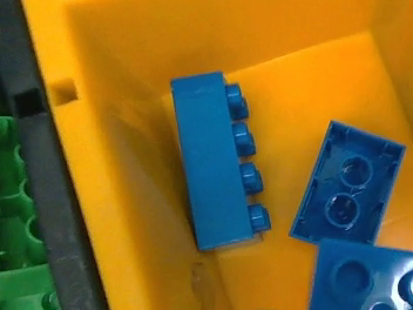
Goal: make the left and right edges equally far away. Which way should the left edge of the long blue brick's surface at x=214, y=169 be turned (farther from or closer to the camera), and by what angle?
Turn it closer to the camera by 15 degrees.
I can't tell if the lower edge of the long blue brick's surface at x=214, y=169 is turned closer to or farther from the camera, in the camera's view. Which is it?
Closer to the camera.
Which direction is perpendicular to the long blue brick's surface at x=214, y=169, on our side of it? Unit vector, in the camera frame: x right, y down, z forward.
[-0.28, -0.18, -0.94]
